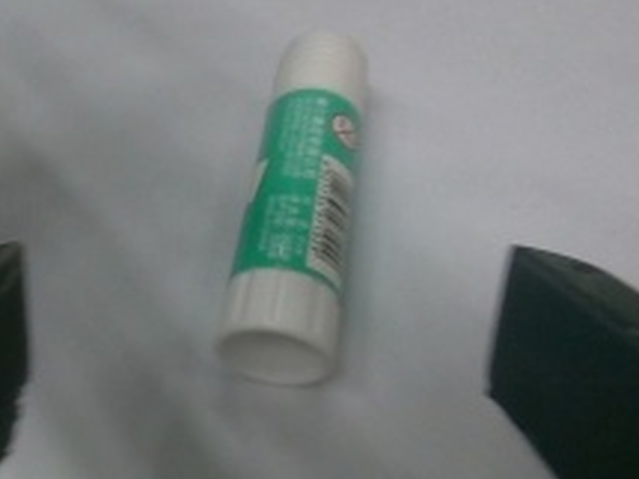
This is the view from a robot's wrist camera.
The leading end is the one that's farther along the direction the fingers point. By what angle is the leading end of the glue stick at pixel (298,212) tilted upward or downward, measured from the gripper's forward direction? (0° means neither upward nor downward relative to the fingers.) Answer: Up by 38°
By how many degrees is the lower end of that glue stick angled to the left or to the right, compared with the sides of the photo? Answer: Left by 9°
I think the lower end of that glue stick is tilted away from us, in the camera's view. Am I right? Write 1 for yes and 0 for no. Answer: 0
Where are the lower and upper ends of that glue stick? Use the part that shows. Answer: (271,383) and (326,33)
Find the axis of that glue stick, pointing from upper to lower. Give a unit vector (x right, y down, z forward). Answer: (-0.10, 0.80, -0.59)
